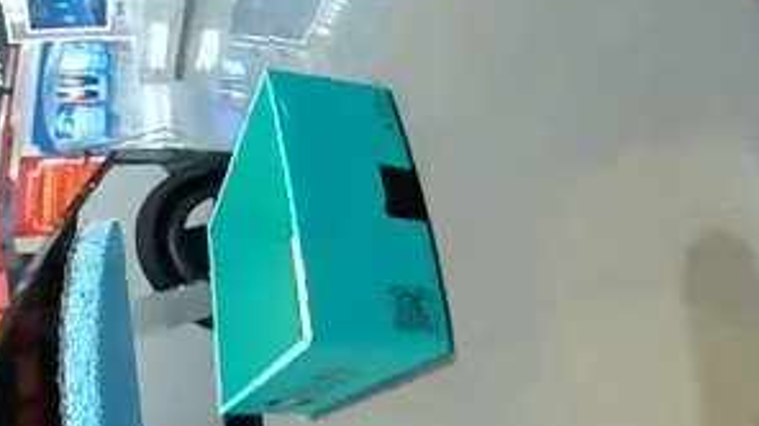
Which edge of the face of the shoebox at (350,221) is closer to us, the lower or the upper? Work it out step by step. Normal (right, down, forward): x=0.47, y=-0.48, z=-0.74
Result: The lower edge.
